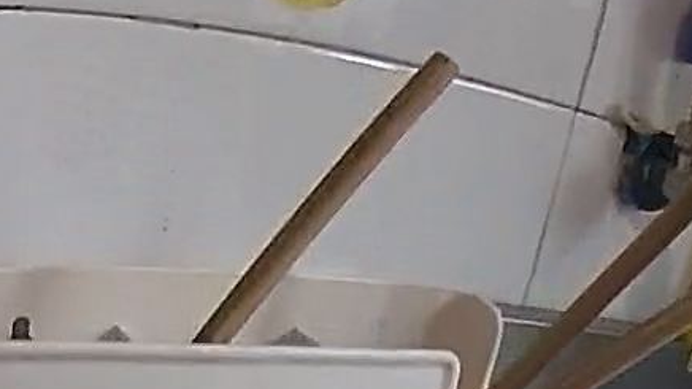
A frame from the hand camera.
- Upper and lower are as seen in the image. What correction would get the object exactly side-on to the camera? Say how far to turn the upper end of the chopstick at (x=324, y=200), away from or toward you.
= Turn it 2 degrees away from me.
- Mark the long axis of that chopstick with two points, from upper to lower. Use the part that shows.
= (x=449, y=58) and (x=205, y=348)
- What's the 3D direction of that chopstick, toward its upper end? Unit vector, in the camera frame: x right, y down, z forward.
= [0.63, -0.78, -0.02]
